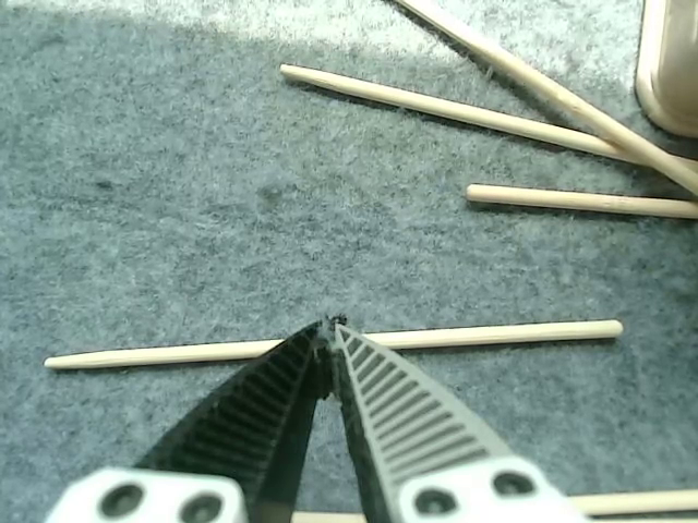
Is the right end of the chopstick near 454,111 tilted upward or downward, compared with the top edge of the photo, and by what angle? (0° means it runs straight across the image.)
down by 14°
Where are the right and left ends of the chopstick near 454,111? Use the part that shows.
646,157 and 280,68
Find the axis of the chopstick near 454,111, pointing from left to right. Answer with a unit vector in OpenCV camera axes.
x=0.95, y=0.28, z=-0.13
